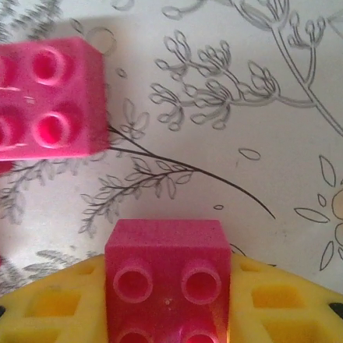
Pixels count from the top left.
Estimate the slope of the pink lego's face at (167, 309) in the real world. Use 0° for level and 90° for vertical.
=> 4°
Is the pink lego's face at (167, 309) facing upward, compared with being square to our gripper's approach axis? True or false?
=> true
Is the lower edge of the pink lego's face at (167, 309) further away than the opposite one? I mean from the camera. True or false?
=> true
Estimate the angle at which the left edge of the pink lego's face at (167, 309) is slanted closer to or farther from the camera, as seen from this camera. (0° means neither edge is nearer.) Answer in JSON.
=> {"direction": "farther", "degrees": 2}
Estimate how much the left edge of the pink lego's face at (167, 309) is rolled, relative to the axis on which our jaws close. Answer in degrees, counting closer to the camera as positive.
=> -3
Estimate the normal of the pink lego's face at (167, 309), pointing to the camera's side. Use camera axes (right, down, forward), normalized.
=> [-0.01, 0.13, -0.99]
